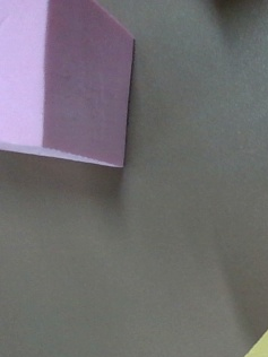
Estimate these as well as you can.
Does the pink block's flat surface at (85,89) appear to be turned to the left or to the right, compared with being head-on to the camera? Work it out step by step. Normal (right, down, forward): [0.91, 0.10, -0.41]
Result: right
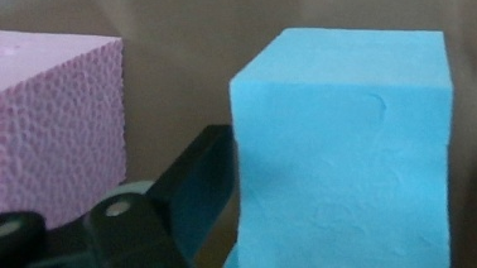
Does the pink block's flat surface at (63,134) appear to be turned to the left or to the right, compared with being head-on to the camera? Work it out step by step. Normal (right, down, forward): [0.95, 0.10, -0.30]
Result: right
